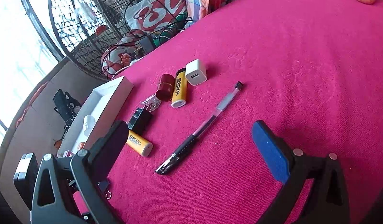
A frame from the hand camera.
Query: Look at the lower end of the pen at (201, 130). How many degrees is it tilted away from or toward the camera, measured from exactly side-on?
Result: Toward by 2 degrees.
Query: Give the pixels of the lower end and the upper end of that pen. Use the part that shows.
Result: (158, 175) and (240, 82)
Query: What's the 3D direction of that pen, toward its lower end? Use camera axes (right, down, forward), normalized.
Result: x=-0.66, y=0.75, z=-0.08
